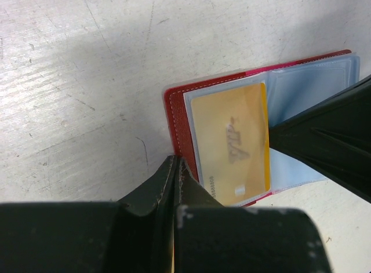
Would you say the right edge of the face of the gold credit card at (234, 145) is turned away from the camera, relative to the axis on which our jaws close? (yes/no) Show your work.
Normal (right, down, forward): (0.31, 0.23, -0.92)
Line between the fingertips: (1.00, 0.01, -0.01)
Result: Yes.
